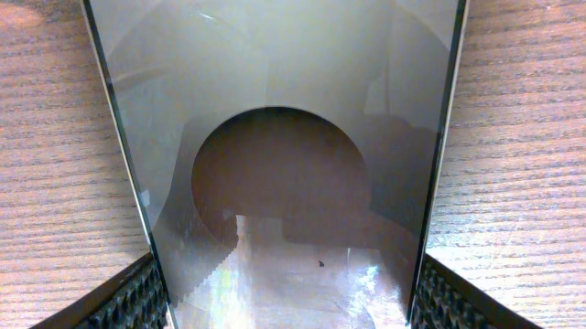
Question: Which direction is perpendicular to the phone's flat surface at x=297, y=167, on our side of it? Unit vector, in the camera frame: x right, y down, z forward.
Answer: (-0.03, 0.38, -0.93)

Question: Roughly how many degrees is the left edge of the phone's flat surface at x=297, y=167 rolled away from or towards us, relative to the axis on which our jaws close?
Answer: 1° away

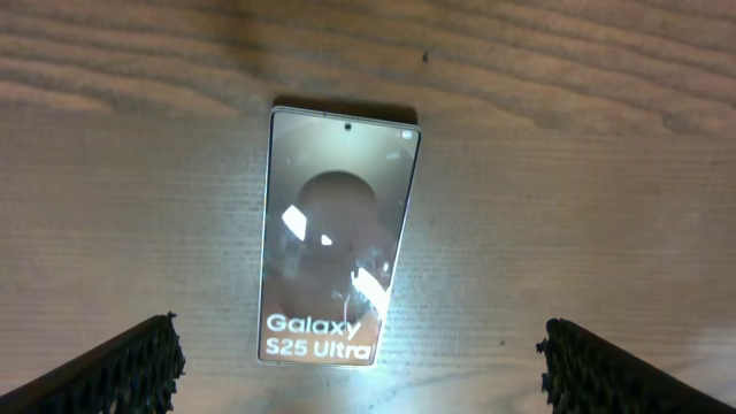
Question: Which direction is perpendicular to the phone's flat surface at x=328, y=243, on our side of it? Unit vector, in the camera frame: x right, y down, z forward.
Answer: (0.11, 0.36, -0.92)

